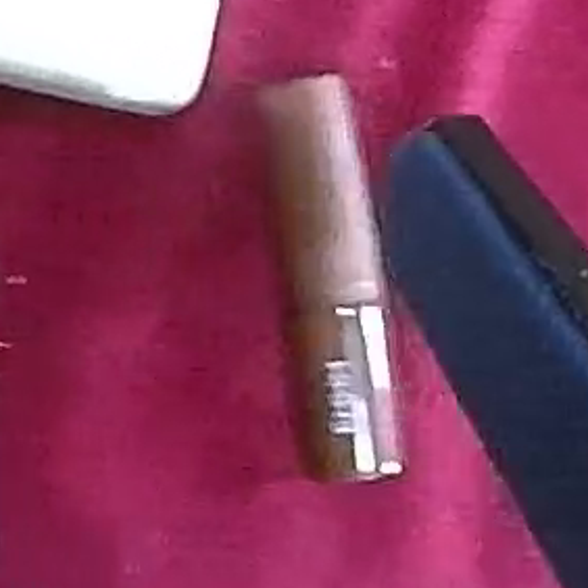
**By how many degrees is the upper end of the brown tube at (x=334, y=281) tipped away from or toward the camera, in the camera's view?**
Toward by 6 degrees.

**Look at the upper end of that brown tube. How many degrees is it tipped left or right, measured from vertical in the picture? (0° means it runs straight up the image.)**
Left by 6 degrees.

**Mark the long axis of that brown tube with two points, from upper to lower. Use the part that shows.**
(x=308, y=78) and (x=354, y=483)

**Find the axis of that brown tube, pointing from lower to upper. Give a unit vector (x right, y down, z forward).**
x=-0.14, y=-0.98, z=-0.11

